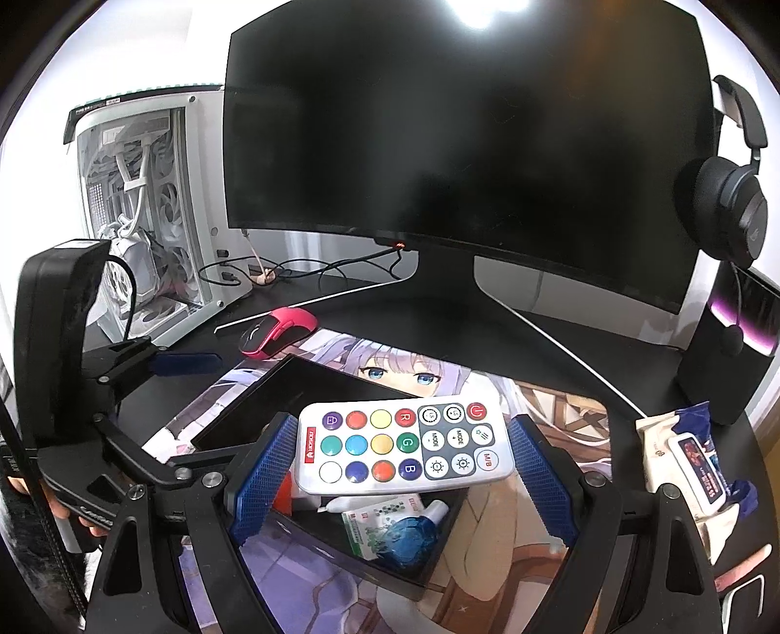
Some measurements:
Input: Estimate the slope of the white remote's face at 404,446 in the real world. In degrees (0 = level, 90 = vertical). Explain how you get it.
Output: Normal (right, down, forward): (-0.03, -0.71, -0.70)
Up: (-0.03, -0.87, -0.49)
Result: 15 deg
